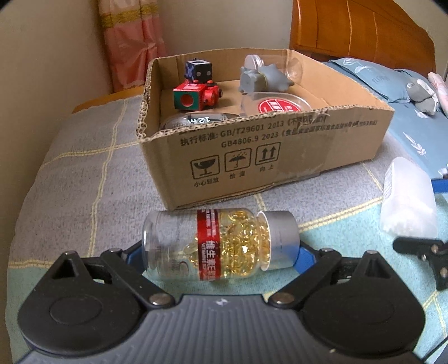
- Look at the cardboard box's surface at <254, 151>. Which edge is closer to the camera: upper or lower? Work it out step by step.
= Normal (right, down, forward): (0.29, 0.70, -0.65)
Result: the upper edge
